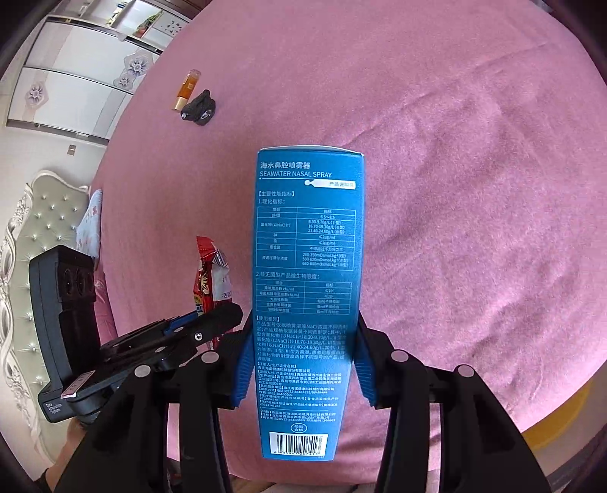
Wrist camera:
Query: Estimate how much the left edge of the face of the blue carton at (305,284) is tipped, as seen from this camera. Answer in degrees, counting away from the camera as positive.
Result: 4
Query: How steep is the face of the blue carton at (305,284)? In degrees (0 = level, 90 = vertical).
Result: 27°
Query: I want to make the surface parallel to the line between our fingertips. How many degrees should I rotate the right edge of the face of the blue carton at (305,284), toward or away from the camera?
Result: turn it away from the camera by 4°
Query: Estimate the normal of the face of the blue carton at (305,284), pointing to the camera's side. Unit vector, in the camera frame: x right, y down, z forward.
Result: (-0.07, 0.03, -1.00)
